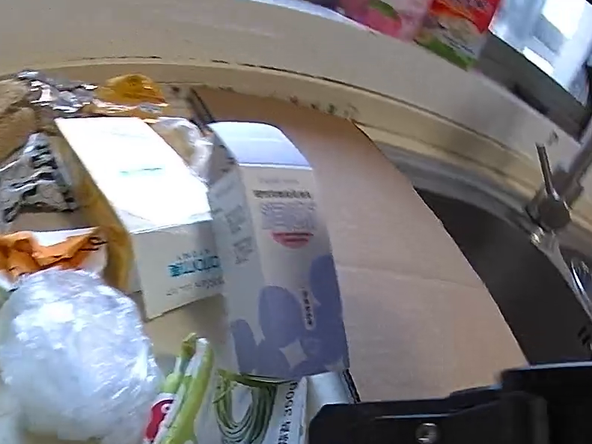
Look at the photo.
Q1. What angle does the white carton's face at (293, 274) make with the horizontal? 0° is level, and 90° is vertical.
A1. 37 deg.

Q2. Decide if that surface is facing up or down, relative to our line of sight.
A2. Up.

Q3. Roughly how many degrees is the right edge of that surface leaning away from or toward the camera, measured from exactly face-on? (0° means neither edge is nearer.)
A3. Away from the camera by 33 deg.

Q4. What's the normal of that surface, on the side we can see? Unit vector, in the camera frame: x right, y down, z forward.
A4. x=0.54, y=-0.24, z=-0.81

